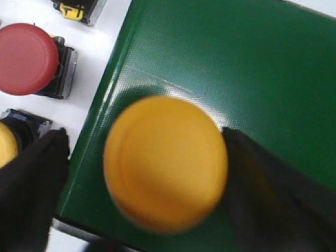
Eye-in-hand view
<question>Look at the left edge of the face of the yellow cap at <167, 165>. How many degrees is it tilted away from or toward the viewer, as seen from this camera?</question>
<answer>Toward by 4 degrees</answer>
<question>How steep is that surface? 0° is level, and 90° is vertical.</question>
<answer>7 degrees</answer>
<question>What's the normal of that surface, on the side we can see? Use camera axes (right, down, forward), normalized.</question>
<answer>(0.08, -0.05, -1.00)</answer>
